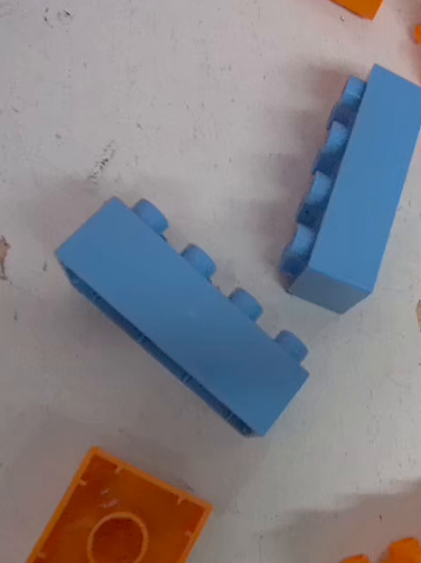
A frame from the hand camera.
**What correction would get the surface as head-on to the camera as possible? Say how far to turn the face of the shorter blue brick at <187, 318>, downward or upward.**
Turn it downward by 9 degrees.

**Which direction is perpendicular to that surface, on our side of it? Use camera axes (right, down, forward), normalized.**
[0.07, -0.21, -0.97]

